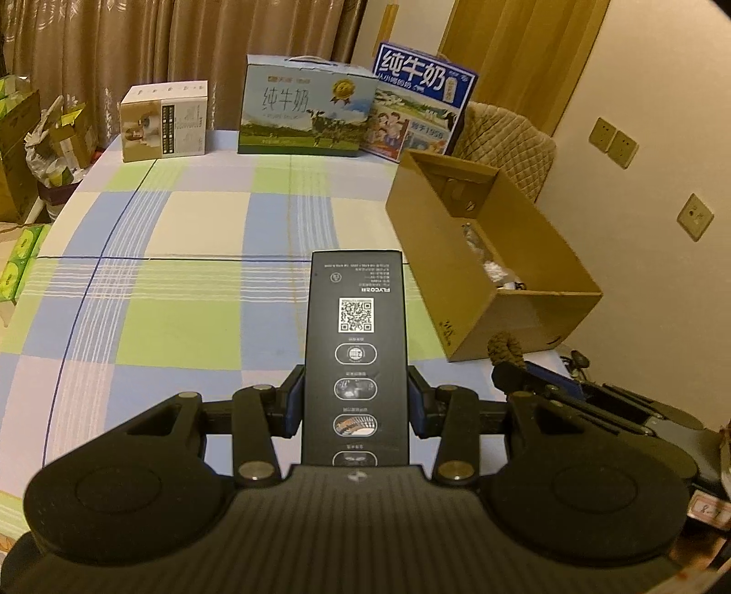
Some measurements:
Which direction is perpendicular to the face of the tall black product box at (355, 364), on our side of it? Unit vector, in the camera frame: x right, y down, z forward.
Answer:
(0.03, -0.41, -0.91)
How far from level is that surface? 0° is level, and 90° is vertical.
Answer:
23°
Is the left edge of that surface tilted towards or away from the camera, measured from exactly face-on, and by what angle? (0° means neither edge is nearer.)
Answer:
0°
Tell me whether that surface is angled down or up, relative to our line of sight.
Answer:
up
